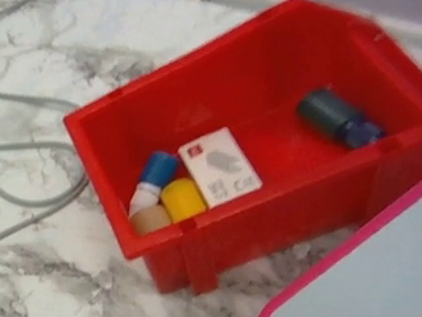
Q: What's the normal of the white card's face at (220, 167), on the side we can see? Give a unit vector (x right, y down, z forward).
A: [-0.13, -0.57, -0.81]
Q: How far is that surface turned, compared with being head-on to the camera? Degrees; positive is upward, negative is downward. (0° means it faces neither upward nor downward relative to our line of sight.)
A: 34
